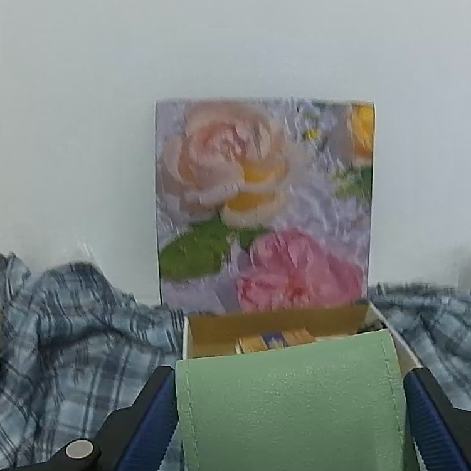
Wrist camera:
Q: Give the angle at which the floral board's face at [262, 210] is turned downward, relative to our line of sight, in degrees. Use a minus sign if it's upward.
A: 4
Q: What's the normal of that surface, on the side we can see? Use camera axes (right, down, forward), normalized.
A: (-0.04, 0.14, -0.99)
